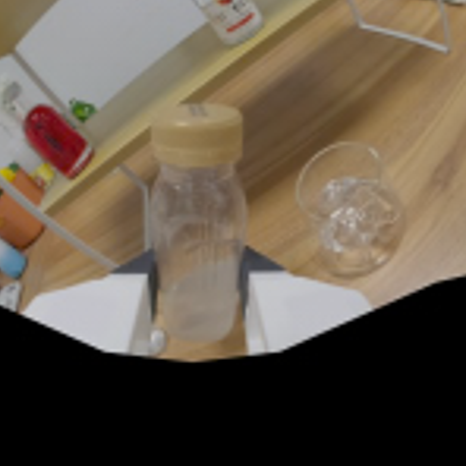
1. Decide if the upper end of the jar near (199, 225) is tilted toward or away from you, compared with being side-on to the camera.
toward me
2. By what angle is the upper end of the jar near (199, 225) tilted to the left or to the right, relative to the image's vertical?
2° to the left
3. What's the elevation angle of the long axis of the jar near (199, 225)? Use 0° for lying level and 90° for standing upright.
50°
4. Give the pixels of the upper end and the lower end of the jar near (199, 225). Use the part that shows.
(195, 104) and (203, 341)
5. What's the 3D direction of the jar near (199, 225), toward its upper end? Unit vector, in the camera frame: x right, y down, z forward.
(0.01, -0.86, -0.51)
